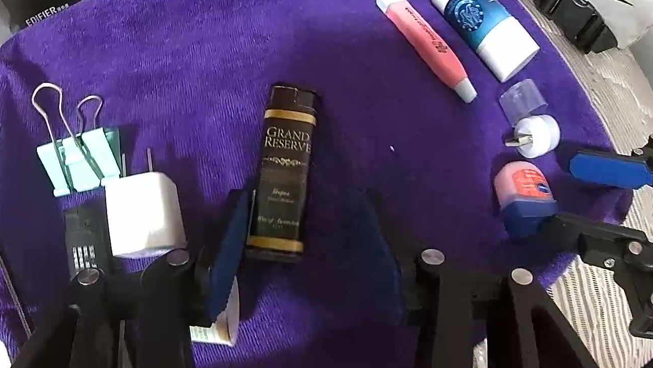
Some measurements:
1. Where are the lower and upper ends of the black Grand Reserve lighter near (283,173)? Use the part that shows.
(270,260) and (297,86)
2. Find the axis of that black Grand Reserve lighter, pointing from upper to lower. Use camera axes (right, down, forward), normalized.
[-0.10, 0.96, -0.27]
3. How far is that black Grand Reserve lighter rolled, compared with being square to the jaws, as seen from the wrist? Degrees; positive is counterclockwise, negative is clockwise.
-10
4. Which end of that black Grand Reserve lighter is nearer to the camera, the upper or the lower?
lower
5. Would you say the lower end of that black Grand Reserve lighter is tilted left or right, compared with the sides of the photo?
left
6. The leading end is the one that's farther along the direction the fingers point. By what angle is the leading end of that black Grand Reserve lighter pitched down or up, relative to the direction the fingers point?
up by 47°
